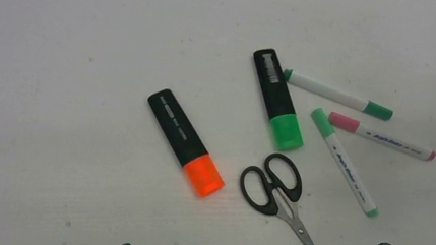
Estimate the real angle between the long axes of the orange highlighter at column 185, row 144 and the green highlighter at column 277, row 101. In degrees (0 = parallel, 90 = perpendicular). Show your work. Ends: lower column 213, row 192; upper column 156, row 93
Axis, upper to lower (right, down, forward): (0.48, 0.82, -0.31)
Other ends: upper column 263, row 49; lower column 290, row 150
Other axis, lower to upper: (-0.21, -0.91, 0.37)
Result: 17 deg
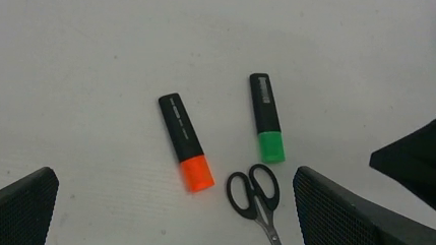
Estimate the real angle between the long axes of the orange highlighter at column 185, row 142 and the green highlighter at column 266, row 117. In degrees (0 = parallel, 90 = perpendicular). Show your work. Ends: lower column 201, row 190; upper column 168, row 94
Axis, upper to lower (right, down, forward): (0.34, 0.91, -0.23)
Other ends: upper column 258, row 72; lower column 275, row 163
Other axis, lower to upper: (-0.13, -0.93, 0.34)
Result: 13 deg
